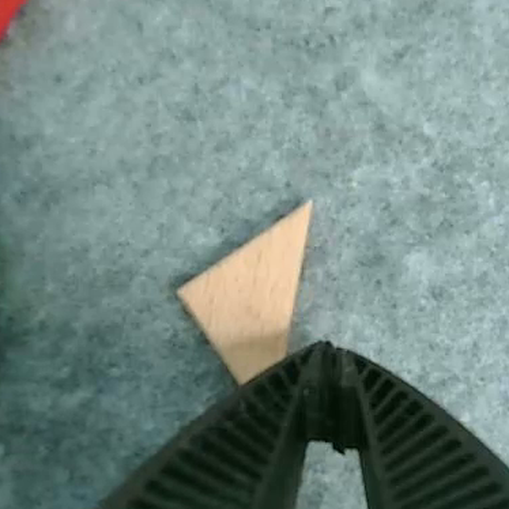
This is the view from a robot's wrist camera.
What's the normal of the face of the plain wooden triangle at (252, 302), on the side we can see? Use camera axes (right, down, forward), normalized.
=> [-0.11, -0.12, -0.99]
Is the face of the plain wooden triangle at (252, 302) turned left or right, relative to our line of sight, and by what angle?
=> 6° left
